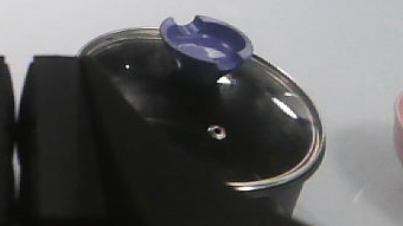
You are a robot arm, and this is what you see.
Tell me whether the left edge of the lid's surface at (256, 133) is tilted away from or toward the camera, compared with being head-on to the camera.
toward the camera
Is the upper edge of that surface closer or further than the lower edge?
further
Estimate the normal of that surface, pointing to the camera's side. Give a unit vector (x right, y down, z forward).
x=0.35, y=-0.69, z=-0.64
